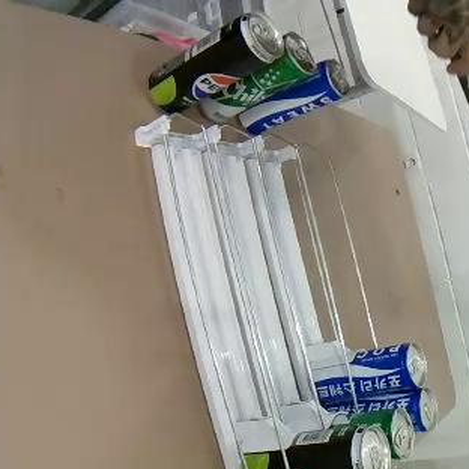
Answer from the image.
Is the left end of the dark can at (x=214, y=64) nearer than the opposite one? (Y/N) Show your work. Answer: Ends: left (x=153, y=101); right (x=277, y=30)
Axis, right to left (right, down, forward): (-0.76, 0.29, 0.58)
Result: N
